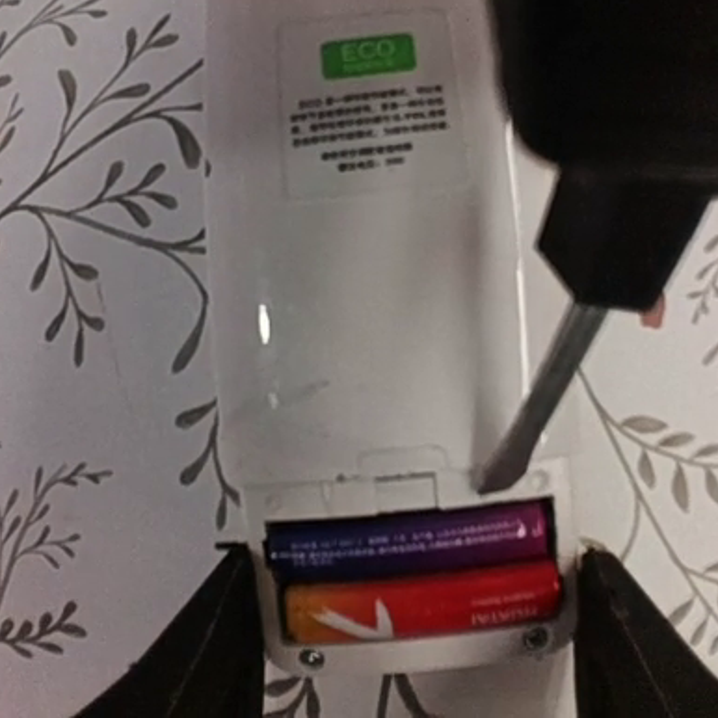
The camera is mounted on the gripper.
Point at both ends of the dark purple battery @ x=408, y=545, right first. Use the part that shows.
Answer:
x=551, y=526 and x=265, y=556
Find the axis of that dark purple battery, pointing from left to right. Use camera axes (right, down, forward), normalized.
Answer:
x=0.99, y=-0.10, z=-0.06
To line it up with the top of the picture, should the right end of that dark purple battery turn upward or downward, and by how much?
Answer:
turn it down by 6°
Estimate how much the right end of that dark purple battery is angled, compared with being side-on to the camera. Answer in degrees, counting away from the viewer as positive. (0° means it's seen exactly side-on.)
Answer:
-1
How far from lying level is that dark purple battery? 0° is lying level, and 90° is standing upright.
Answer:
3°
